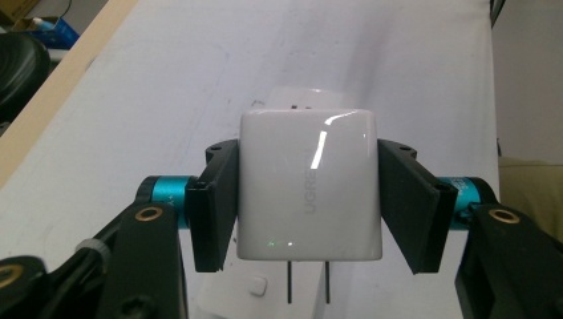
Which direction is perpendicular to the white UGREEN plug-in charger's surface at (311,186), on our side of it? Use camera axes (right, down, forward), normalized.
x=-0.05, y=-0.16, z=-0.99
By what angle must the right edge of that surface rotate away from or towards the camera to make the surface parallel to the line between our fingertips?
turn it away from the camera by 3 degrees
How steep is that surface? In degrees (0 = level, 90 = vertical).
19 degrees
